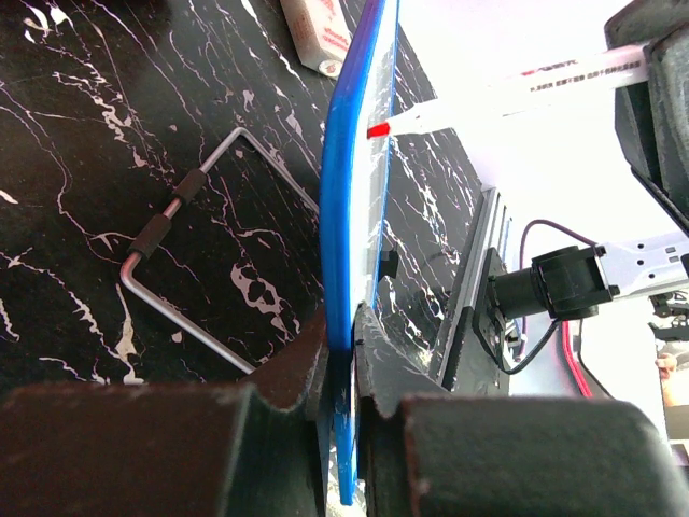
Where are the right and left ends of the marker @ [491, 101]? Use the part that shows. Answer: [647, 57] and [367, 136]
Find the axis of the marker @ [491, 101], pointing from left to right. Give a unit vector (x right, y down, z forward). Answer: [0.96, -0.26, -0.06]
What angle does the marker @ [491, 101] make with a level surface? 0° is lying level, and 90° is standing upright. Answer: 58°
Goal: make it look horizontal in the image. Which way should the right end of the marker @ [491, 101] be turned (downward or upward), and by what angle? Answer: turn it down by 16°
